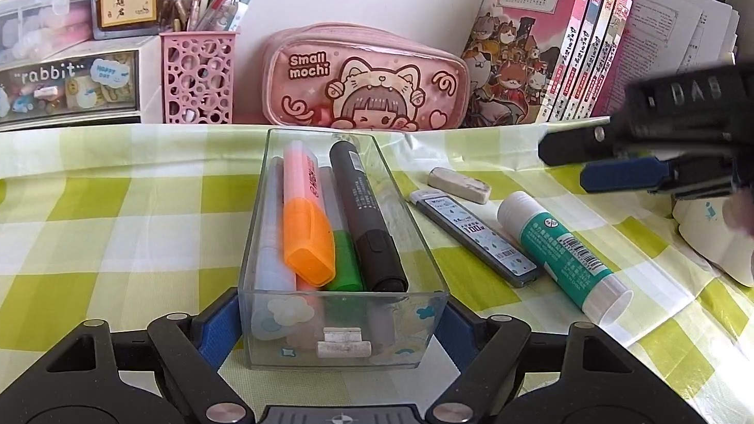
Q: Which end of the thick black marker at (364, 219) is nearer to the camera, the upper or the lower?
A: Lower.
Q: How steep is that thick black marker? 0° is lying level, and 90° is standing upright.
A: 3 deg.
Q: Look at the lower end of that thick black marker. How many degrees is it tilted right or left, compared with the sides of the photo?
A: 19 deg right.
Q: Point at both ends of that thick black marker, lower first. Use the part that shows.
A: (391, 296) and (337, 141)
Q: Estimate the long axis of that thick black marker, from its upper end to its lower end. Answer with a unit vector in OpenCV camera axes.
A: (0.23, 0.57, -0.79)
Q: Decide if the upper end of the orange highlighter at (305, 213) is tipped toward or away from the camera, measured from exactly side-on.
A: Away.
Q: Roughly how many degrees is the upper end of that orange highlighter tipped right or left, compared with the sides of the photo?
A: 7 deg left.
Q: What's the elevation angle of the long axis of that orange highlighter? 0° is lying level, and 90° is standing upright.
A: 2 deg.
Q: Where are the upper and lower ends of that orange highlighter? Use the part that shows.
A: (296, 140) and (314, 287)
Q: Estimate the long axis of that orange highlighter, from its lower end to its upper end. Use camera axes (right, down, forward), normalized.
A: (-0.22, -0.56, 0.80)
